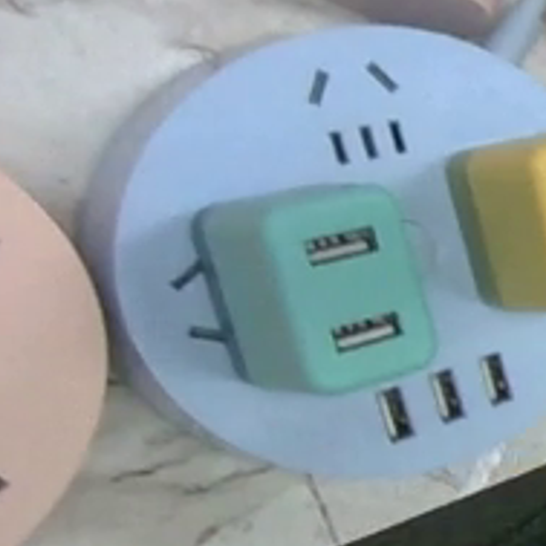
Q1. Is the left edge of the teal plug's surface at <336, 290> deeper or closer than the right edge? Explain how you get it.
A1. Normal (right, down, forward): x=0.27, y=0.03, z=-0.96
Result: Closer

